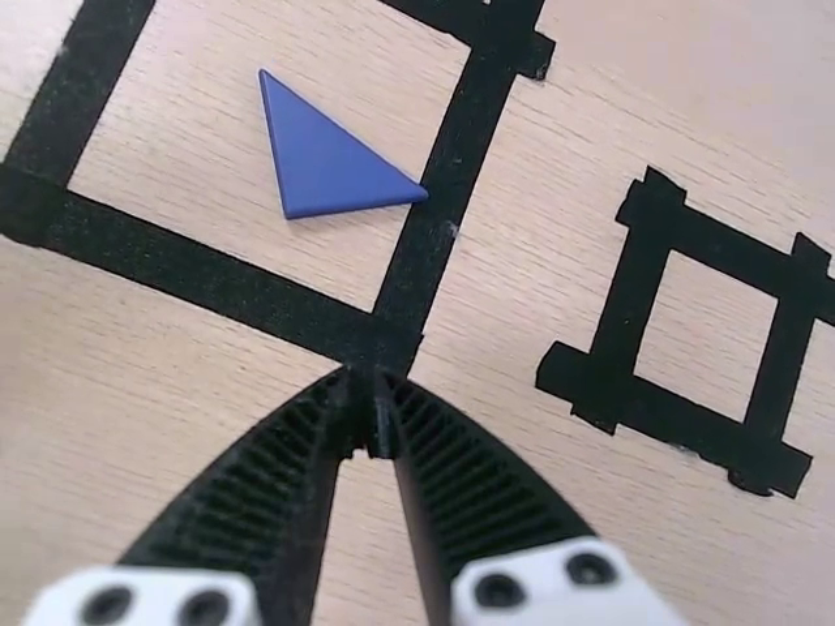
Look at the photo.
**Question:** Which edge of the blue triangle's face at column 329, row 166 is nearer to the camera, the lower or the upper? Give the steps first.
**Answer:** Normal (right, down, forward): [0.21, -0.07, -0.97]
Result: lower

